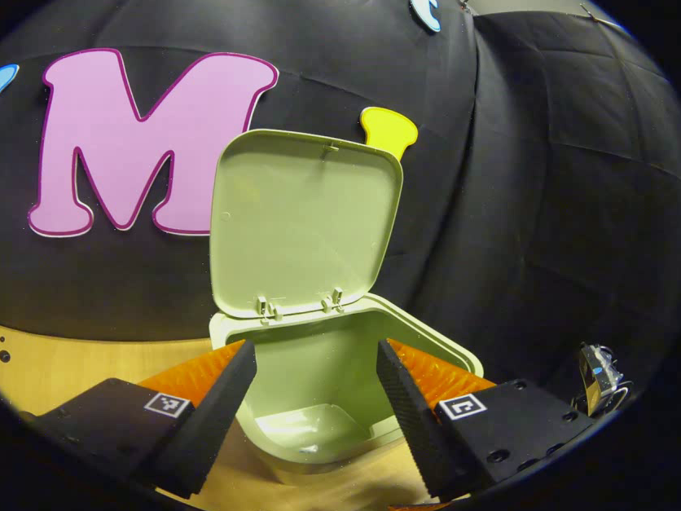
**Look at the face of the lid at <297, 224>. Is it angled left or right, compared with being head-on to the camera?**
right

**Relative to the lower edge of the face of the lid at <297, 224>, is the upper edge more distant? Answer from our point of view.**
no

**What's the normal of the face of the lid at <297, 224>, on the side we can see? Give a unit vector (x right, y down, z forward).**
(0.54, 0.41, -0.73)

